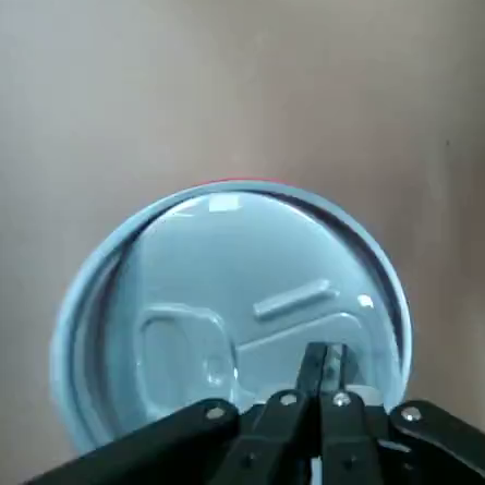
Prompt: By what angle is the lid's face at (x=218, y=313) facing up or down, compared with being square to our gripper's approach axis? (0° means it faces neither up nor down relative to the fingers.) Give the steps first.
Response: Normal (right, down, forward): x=-0.23, y=0.11, z=-0.97
Fingers: x=0.26, y=-0.16, z=0.95
Result: 2° up

